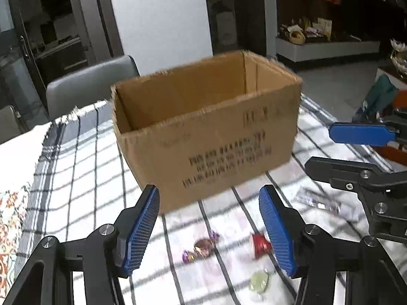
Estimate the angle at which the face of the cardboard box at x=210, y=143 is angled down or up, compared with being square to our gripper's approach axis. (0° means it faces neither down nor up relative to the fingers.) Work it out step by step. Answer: Normal (right, down, forward): (0.36, 0.63, -0.69)
Fingers: (0.01, -0.34, 0.94)
Result: down by 22°
